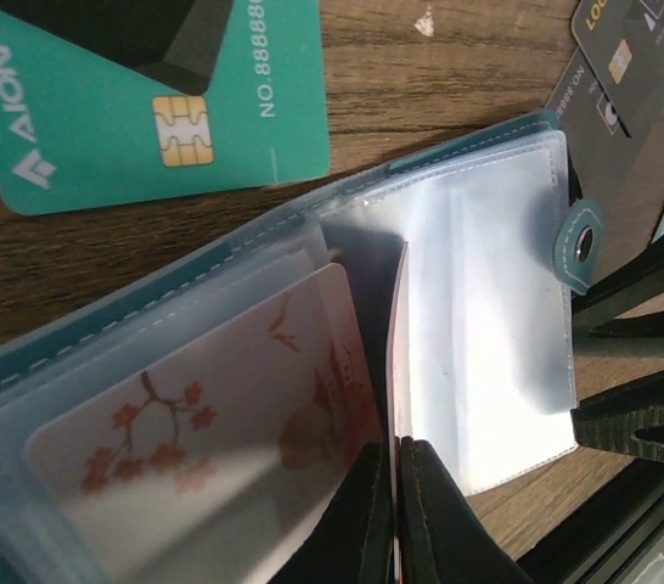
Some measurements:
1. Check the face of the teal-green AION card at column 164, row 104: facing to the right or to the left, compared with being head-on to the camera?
Right.
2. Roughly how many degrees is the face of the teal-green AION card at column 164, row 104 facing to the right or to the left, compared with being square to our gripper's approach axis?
Right by 38°.
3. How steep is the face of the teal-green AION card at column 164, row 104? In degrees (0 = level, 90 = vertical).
1°.
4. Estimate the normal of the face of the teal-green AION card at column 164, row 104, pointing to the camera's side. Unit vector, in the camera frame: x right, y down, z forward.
x=0.51, y=0.28, z=-0.81
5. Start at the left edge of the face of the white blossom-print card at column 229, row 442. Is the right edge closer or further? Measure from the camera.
Further.
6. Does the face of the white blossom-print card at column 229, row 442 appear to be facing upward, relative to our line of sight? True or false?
False.
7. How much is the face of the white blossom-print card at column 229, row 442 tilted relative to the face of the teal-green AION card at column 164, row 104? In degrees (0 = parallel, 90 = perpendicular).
10°.
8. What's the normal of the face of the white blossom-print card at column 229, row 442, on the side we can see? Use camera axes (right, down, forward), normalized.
x=0.56, y=0.11, z=-0.82
